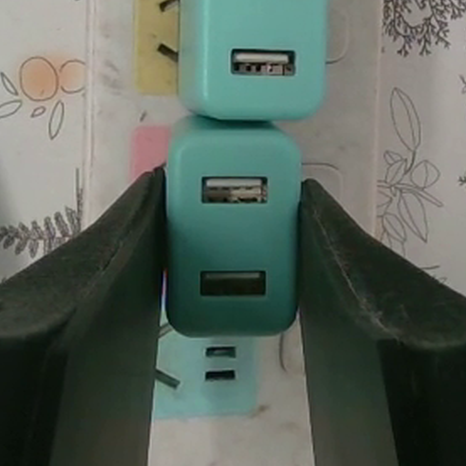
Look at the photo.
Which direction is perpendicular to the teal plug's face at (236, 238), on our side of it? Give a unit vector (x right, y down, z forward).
x=0.12, y=0.20, z=-0.97

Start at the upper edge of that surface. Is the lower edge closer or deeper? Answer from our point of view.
deeper

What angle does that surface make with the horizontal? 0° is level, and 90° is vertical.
2 degrees

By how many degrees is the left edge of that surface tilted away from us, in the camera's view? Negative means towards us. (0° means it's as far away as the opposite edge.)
-7

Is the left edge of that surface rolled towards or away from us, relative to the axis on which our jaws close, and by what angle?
7 degrees towards us

